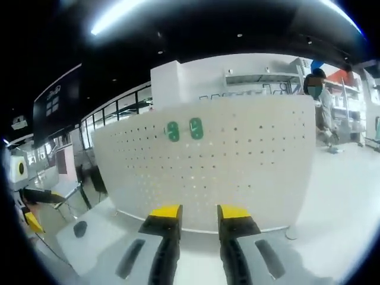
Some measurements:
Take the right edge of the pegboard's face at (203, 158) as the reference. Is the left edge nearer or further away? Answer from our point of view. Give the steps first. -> Normal (right, down, forward): (-0.31, 0.21, -0.93)
Result: further away
